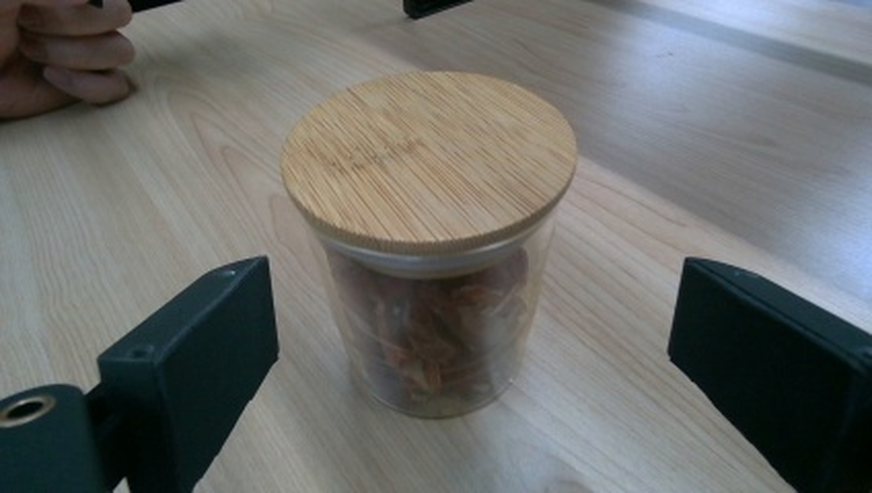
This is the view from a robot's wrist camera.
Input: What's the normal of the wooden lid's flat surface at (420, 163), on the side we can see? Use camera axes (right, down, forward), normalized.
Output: (-0.04, -0.68, -0.73)
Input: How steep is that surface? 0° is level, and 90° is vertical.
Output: 3°
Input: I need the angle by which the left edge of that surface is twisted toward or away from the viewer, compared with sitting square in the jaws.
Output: 3° away
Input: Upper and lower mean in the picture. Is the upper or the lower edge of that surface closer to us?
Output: lower
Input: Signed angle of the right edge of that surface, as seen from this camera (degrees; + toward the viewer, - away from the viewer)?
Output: 6
